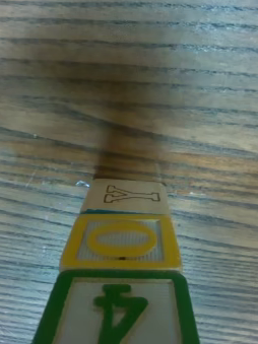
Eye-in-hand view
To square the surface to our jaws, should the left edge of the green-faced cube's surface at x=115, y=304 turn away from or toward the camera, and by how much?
turn it away from the camera by 4°
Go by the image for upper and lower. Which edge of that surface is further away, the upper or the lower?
upper
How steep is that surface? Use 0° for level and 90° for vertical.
87°
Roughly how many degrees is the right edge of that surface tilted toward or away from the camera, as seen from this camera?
away by 4°
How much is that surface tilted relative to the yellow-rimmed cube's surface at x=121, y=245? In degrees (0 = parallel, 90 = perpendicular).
1°
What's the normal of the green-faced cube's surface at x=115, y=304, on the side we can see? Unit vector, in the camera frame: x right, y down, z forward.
(0.07, -0.93, -0.35)
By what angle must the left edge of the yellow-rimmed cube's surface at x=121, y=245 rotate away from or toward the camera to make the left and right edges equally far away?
turn it away from the camera by 5°
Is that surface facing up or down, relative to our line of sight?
up
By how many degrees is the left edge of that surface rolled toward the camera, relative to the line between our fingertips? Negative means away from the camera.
3
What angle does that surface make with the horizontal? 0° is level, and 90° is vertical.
88°
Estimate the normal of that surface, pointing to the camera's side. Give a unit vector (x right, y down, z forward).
(0.06, -0.94, -0.34)
